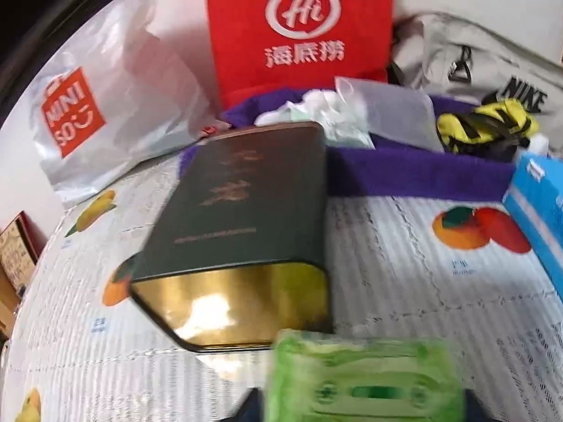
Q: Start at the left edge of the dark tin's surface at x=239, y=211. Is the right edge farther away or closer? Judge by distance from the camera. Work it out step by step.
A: Normal (right, down, forward): [-0.15, -0.77, -0.61]
Result: closer
